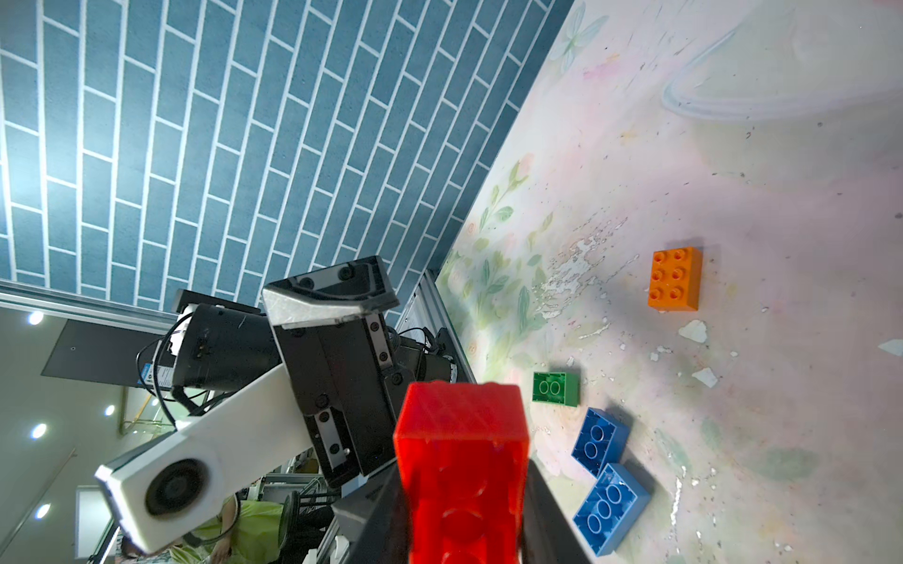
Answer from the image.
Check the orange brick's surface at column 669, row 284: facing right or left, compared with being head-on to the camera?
Left.
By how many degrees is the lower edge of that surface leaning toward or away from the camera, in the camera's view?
19° toward.
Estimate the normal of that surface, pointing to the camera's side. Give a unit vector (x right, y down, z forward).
x=-0.82, y=-0.29, z=-0.49
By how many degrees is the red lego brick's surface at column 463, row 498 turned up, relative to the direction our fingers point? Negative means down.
13
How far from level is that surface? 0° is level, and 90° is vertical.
64°.
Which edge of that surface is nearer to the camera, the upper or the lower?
Upper.
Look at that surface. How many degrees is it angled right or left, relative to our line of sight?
2° left.
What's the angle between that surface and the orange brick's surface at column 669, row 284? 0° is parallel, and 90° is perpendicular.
62°.
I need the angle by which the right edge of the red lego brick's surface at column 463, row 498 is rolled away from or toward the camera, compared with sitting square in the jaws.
2° toward.
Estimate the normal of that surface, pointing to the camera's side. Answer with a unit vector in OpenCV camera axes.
x=-0.05, y=0.21, z=-0.98
